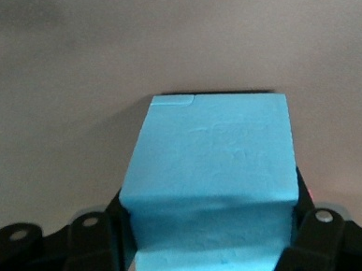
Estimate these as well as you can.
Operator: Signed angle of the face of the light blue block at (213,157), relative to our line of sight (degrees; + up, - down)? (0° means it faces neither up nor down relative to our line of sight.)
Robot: 44
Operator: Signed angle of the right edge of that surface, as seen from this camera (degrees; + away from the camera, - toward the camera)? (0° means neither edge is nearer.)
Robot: 0
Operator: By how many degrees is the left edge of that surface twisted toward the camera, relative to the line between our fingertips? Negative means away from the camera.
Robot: 3
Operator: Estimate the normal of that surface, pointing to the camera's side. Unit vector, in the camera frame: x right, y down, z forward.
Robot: (-0.06, -0.74, -0.67)
